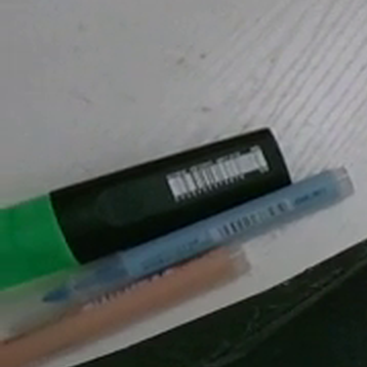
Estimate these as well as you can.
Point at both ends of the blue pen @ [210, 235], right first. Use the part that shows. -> [350, 179] and [44, 301]
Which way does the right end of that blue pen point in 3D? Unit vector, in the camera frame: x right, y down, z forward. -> [0.91, -0.39, -0.12]
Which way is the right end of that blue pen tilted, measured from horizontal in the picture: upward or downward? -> up
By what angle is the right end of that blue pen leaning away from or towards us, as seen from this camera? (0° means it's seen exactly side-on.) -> towards by 7°
